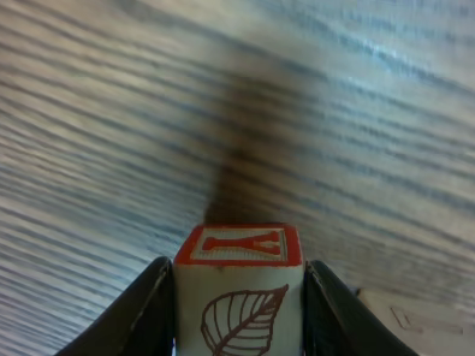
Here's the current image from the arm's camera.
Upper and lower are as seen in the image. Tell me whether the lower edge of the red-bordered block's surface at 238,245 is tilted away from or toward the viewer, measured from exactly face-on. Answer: toward
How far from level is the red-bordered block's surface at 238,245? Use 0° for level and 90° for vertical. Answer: 87°
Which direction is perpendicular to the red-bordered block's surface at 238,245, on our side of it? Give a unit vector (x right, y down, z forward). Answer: (0.01, -0.97, -0.23)
